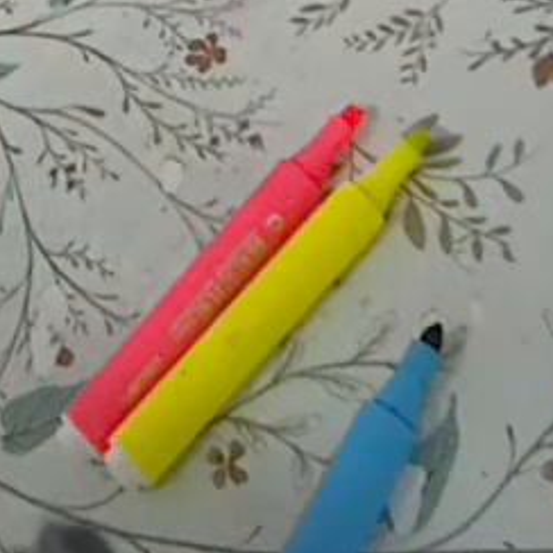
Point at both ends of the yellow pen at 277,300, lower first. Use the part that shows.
126,466 and 425,137
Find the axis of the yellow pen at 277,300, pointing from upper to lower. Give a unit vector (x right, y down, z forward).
x=-0.70, y=0.70, z=-0.13
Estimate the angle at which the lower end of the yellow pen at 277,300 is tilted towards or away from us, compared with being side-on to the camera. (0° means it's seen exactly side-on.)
towards by 7°
